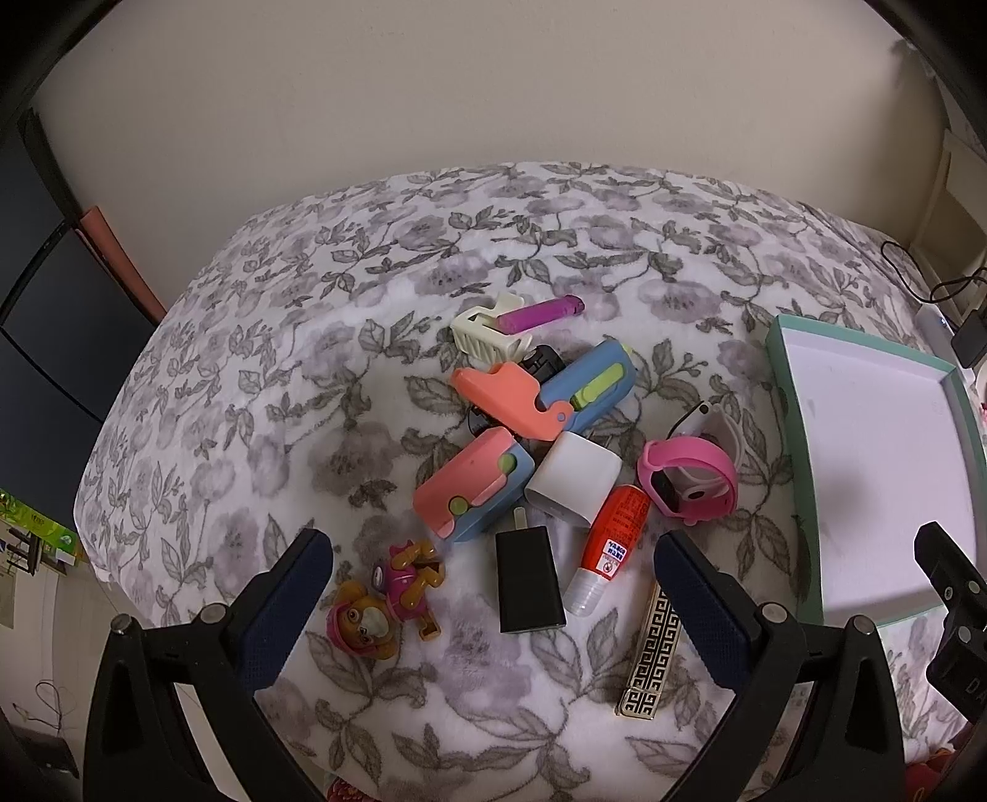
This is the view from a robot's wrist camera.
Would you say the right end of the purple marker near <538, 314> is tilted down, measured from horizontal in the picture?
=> Nope.
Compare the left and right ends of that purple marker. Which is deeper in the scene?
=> The right end.
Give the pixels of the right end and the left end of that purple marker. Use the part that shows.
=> <583, 300> and <494, 328>
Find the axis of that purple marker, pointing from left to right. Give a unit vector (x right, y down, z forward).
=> x=0.78, y=-0.37, z=0.51
